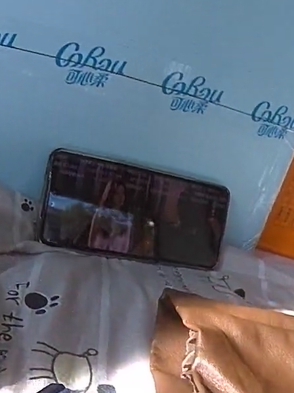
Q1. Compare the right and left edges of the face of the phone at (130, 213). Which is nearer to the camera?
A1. Left.

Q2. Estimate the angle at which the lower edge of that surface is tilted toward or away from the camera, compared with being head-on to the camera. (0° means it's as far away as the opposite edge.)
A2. 0 degrees.

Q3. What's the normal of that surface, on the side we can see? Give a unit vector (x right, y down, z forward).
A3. (0.40, -0.02, -0.92)

